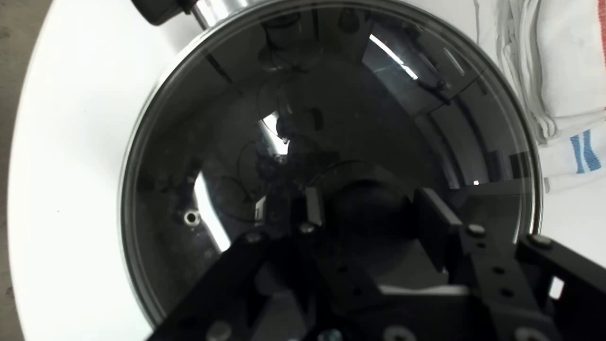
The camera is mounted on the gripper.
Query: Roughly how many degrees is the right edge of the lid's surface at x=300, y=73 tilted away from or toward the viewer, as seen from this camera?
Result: 4 degrees away from the viewer.
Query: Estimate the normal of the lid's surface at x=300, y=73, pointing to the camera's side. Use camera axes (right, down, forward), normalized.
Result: [0.08, 0.05, -1.00]
